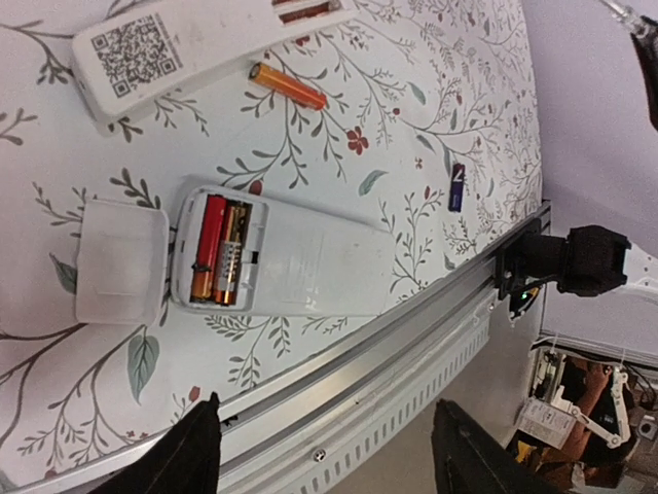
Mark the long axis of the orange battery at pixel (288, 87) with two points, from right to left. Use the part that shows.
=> (325, 105) and (251, 69)
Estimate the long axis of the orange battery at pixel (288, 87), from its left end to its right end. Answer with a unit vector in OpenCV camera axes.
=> (0.71, 0.12, 0.70)
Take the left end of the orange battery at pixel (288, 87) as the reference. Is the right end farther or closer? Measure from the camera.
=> farther
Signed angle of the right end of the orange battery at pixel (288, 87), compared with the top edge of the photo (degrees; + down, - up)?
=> 26
